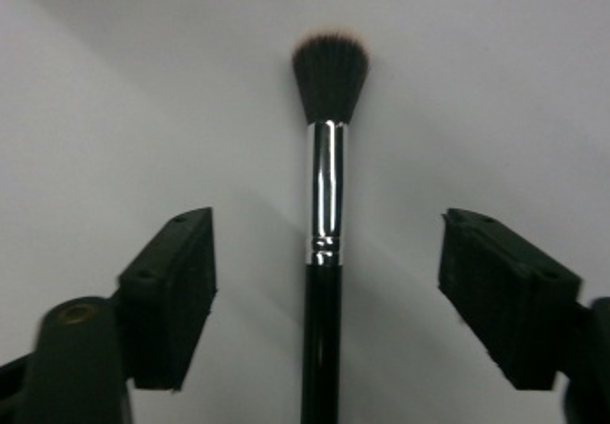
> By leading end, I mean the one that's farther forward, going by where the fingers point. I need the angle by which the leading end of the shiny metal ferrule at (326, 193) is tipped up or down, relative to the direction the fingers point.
Up by 68°.
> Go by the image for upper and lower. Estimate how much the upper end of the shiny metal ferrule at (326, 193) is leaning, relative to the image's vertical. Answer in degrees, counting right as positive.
2
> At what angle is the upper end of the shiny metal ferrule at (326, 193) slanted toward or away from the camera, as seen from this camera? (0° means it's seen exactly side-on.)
Away from the camera by 7°.
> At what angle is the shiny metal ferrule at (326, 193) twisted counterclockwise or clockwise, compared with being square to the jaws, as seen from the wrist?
Clockwise by 2°.
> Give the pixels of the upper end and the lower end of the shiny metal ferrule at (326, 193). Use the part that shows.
(328, 121) and (323, 265)
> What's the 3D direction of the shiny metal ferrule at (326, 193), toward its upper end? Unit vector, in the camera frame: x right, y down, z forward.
x=0.03, y=-1.00, z=0.08
